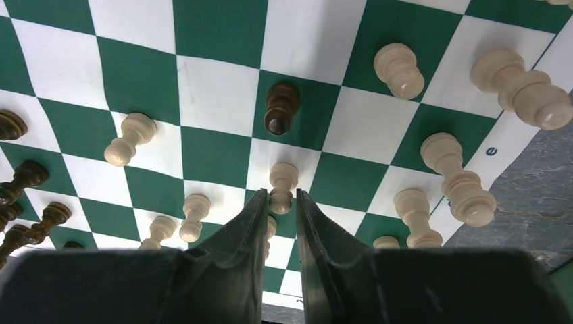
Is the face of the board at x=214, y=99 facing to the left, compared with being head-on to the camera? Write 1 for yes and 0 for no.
1
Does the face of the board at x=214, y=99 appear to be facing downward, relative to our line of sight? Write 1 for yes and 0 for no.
1
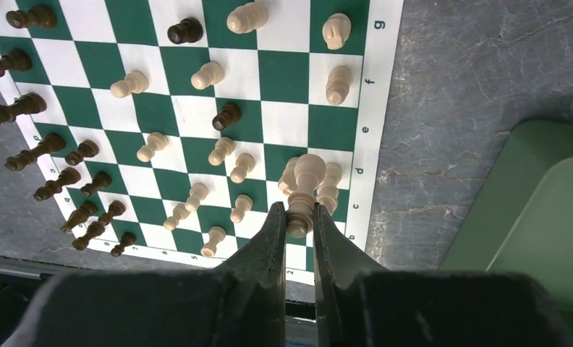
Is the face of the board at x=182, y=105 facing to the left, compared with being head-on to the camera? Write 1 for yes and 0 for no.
1
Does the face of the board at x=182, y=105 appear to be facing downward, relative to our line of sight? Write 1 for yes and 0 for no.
1
